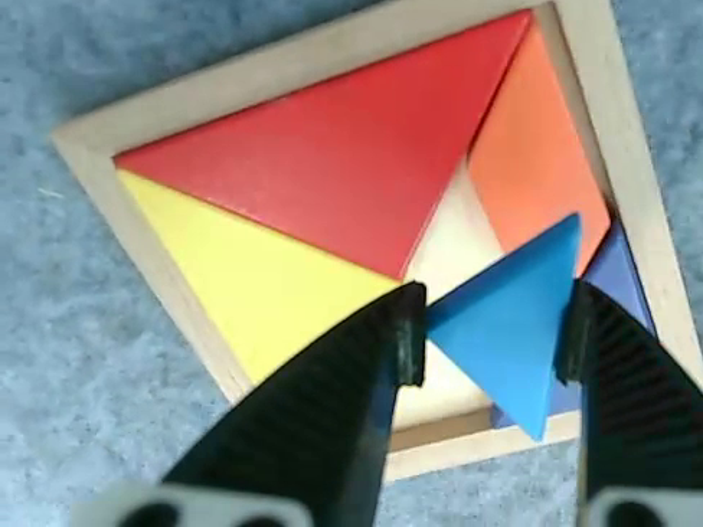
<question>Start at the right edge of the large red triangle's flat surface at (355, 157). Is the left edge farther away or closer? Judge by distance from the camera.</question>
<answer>farther away</answer>
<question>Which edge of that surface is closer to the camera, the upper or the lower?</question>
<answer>upper</answer>
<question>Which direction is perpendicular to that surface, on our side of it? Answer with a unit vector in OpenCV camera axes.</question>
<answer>(-0.19, 0.53, -0.83)</answer>
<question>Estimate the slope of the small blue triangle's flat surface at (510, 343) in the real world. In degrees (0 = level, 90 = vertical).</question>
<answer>6 degrees</answer>
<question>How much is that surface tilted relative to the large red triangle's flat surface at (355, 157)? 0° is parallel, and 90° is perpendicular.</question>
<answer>6 degrees</answer>
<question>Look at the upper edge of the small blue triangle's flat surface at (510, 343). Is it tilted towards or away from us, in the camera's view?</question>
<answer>towards</answer>
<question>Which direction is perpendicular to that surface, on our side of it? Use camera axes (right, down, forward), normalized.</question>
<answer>(-0.11, 0.48, -0.87)</answer>
